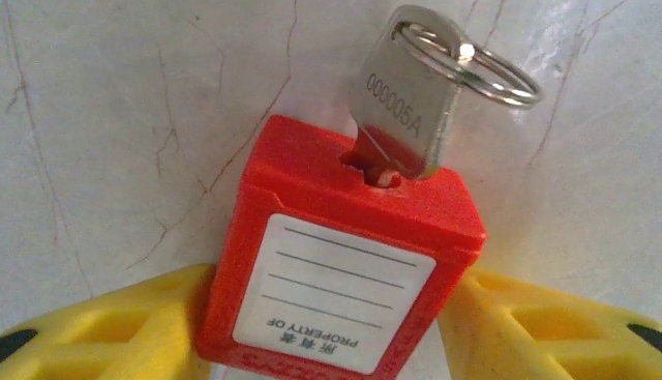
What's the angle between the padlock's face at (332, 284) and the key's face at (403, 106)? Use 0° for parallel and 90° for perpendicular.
58°
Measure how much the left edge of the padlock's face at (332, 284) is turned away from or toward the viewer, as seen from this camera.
away by 2°
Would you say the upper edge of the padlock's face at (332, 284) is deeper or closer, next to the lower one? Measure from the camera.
closer
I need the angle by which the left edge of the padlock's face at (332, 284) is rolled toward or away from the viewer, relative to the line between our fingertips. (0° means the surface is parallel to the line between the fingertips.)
away by 2°
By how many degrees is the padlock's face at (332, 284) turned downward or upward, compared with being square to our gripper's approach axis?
up by 1°
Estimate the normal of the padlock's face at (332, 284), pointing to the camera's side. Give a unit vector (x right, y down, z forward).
[-0.03, 0.55, -0.84]
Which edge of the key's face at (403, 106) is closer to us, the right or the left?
right
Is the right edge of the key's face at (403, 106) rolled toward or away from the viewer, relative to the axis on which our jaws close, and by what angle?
toward by 54°
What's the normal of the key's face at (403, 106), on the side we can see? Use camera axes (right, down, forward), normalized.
[-0.80, 0.02, -0.60]
